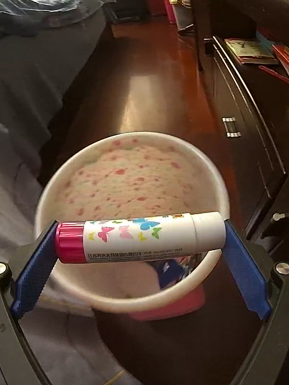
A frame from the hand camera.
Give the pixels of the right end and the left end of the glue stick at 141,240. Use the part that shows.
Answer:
227,228 and 53,243
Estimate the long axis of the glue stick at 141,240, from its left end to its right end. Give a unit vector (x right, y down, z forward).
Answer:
[1.00, -0.08, 0.06]
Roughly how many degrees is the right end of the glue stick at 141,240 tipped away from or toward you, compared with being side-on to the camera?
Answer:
2° away from me
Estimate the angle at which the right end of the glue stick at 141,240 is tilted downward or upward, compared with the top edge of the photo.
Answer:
5° upward
